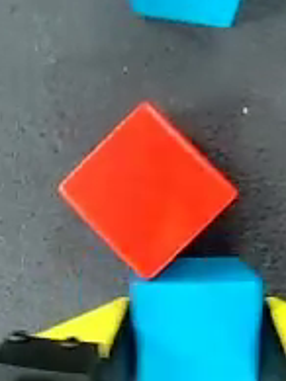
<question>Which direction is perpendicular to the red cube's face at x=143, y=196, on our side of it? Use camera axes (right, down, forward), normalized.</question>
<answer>[-0.12, 0.06, -0.99]</answer>
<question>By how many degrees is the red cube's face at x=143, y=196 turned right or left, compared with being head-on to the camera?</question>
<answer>Left by 7 deg.</answer>
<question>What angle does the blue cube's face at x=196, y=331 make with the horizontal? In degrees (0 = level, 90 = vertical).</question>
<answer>3 deg.</answer>
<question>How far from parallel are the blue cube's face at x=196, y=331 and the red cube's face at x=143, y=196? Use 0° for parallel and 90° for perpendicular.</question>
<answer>4 deg.</answer>
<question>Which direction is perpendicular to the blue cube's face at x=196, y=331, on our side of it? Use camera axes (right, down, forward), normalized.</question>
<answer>[-0.10, -0.01, -1.00]</answer>
